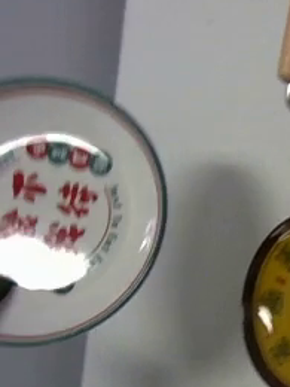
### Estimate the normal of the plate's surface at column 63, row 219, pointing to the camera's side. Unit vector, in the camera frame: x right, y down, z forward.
(-0.47, -0.25, -0.85)

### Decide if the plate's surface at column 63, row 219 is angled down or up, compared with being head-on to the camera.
Up

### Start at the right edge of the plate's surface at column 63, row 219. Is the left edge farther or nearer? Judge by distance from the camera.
Farther

